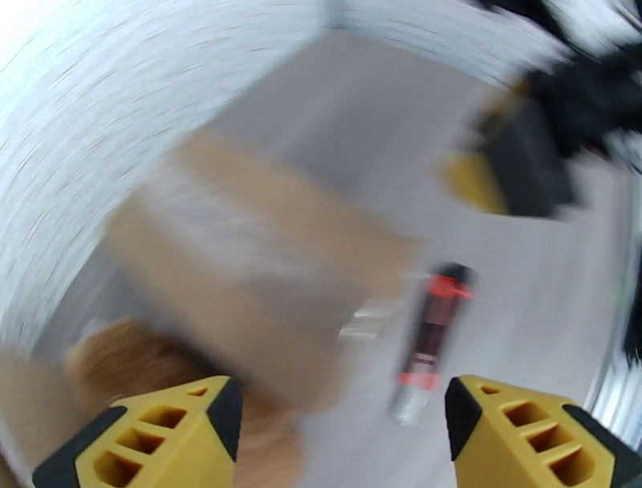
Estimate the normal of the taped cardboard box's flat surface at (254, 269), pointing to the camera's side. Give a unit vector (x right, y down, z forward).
(-0.10, -0.44, -0.89)
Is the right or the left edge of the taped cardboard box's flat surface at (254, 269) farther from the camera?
Left.
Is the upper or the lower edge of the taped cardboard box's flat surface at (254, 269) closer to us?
Lower.
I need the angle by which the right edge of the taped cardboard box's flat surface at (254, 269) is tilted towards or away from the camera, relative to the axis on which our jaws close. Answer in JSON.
{"direction": "towards", "degrees": 3}
